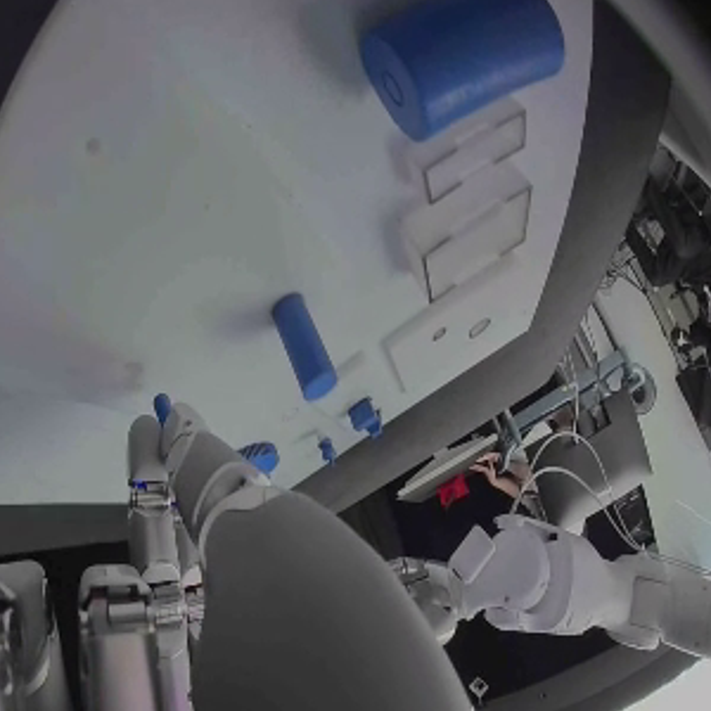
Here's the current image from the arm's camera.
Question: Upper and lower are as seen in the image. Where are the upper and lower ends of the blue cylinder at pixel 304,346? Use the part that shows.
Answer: 283,298 and 324,394

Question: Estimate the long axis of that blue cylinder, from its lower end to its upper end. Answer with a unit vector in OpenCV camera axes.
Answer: [-0.43, -0.74, 0.52]

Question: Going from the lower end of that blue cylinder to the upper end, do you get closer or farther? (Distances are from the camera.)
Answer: Farther.

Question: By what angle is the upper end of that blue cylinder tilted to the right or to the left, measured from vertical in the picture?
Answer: To the left by 23 deg.

